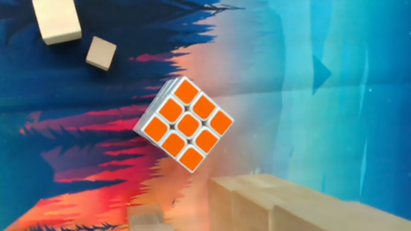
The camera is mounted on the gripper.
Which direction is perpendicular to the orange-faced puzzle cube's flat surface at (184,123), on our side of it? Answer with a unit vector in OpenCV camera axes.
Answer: [0.31, 0.03, -0.95]
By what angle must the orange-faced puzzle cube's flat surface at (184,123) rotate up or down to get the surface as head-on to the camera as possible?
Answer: Turn it 3 degrees up.
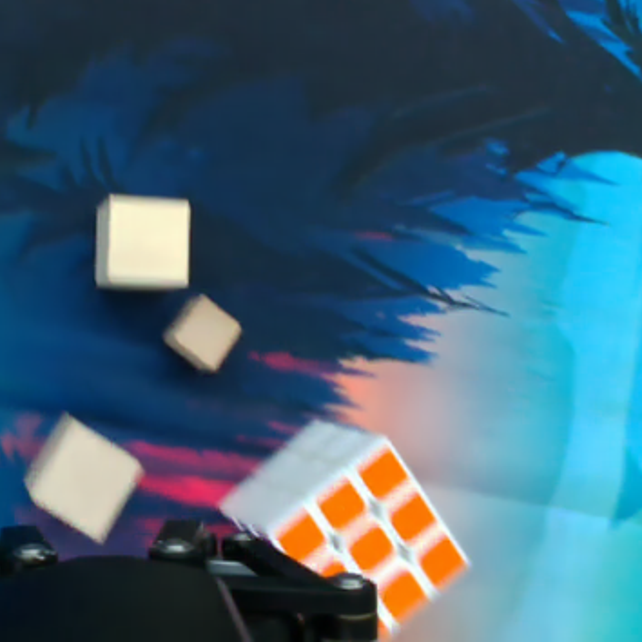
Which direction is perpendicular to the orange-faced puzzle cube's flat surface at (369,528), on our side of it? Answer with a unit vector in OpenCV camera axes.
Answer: [0.41, -0.03, -0.91]
